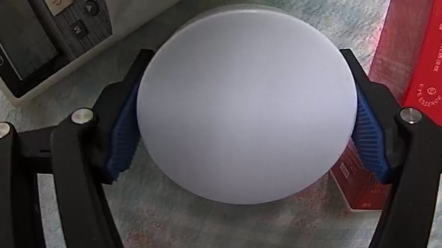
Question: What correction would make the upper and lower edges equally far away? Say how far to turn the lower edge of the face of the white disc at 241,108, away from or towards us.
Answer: turn it towards us by 14°

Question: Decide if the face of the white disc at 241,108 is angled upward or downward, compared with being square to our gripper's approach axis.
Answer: up

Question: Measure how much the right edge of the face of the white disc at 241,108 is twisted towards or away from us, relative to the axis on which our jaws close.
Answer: away by 1°

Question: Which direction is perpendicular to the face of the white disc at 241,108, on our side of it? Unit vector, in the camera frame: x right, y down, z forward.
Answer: (-0.05, 0.29, -0.96)

